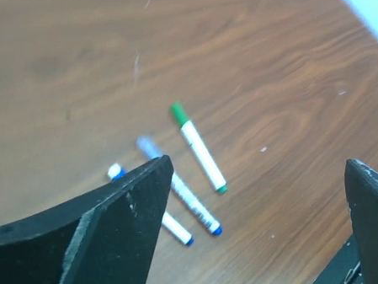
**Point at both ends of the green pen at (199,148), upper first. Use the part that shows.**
(173,103) and (224,192)

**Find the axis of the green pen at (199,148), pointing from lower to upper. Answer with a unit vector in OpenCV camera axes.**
[-0.48, -0.84, 0.27]

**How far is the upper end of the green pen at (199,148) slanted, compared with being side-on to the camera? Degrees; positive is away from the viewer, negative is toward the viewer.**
14

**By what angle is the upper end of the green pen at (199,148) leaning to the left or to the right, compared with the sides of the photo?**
left by 30°

